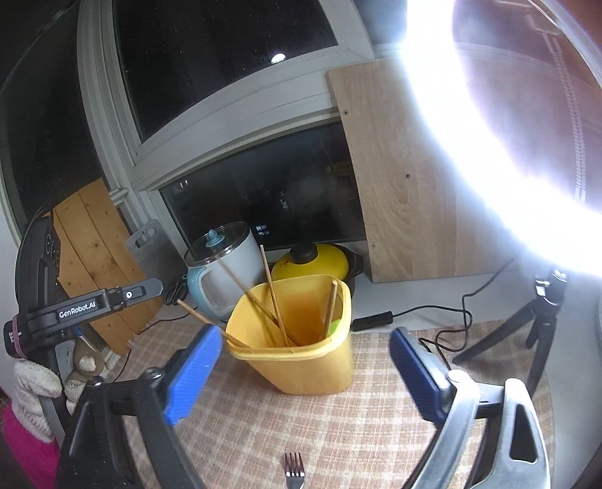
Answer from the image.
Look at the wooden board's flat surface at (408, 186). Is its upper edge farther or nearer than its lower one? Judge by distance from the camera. nearer
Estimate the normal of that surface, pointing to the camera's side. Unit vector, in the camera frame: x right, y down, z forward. (-0.32, 0.41, -0.85)
